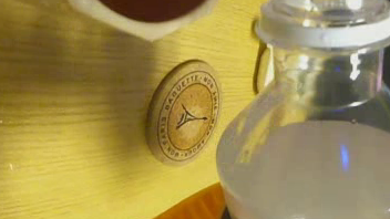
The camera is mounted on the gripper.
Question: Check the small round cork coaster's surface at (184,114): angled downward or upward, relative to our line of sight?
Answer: downward

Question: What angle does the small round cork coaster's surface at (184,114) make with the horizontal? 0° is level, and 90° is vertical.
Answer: 1 degree

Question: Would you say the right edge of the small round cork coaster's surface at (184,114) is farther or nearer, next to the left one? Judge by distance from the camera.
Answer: farther

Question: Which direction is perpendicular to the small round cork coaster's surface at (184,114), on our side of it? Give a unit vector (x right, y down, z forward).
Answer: [0.79, 0.21, -0.57]

